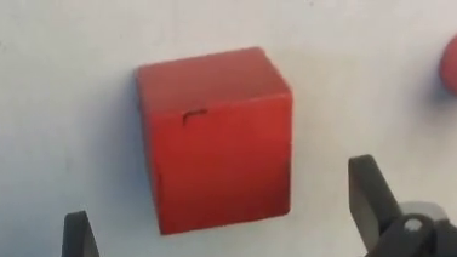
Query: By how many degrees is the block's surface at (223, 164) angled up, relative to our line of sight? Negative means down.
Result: -29
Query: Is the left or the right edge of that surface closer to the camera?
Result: the left edge
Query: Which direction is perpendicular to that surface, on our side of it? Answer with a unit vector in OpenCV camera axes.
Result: [0.17, 0.44, -0.88]
